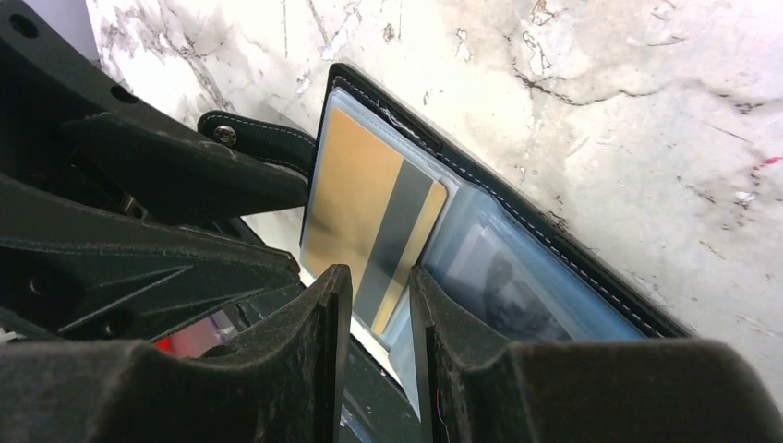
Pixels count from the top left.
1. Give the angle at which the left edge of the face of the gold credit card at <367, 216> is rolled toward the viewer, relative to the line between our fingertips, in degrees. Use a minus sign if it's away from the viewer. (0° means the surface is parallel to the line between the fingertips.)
-42
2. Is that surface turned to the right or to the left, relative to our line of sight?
left
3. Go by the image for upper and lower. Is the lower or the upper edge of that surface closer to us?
upper
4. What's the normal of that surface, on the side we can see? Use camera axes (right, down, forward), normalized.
(-0.67, 0.33, -0.66)
